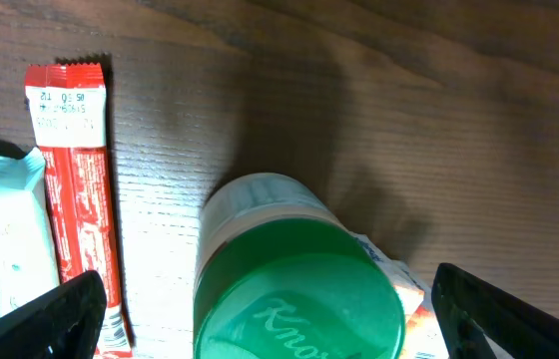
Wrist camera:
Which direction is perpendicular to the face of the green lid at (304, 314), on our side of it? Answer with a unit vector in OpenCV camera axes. [0.17, 0.20, -0.96]
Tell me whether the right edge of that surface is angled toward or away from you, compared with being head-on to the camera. Away
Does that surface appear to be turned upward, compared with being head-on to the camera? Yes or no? No
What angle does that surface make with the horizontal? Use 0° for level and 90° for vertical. 5 degrees
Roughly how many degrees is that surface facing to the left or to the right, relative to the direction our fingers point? Right by 7 degrees
